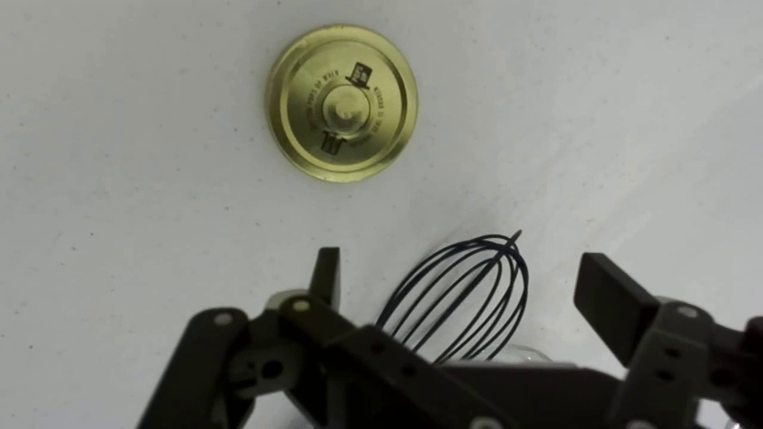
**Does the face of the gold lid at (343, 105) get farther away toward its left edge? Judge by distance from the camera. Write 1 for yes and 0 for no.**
0

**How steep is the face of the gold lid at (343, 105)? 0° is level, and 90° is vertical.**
2 deg.

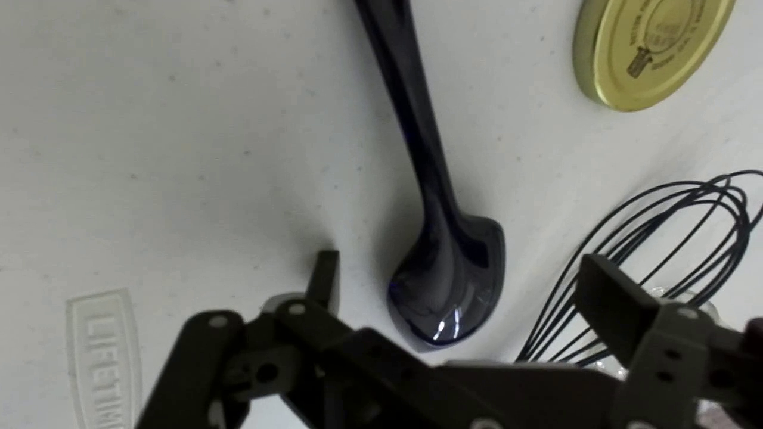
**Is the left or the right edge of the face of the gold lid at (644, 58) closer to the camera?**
The left edge.

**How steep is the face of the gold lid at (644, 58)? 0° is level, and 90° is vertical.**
2 deg.

